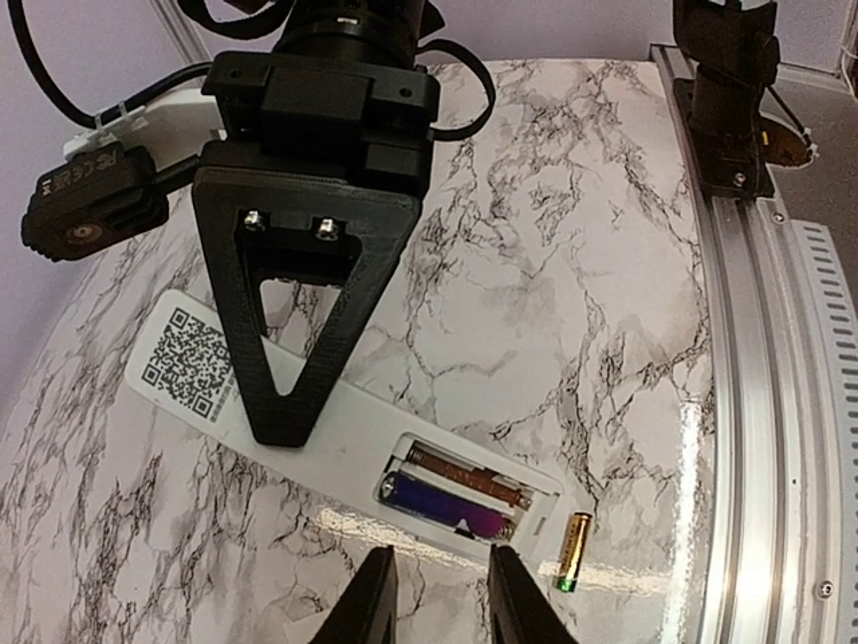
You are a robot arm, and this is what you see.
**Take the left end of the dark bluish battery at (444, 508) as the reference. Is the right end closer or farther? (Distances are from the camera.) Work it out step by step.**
Ends: right (507, 530); left (383, 484)
Axis, left to right (right, down, forward): x=0.88, y=0.44, z=0.16
Result: Farther

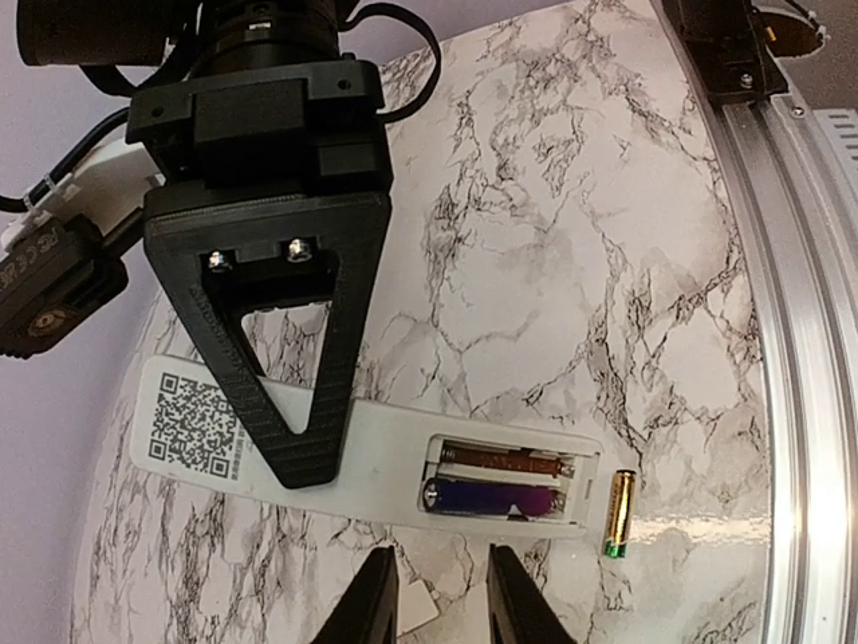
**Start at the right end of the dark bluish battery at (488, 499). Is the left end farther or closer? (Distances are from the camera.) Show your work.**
Ends: left (422, 493); right (554, 502)
Axis, right to left (right, down, forward): x=-0.94, y=-0.20, z=-0.26
Result: Closer

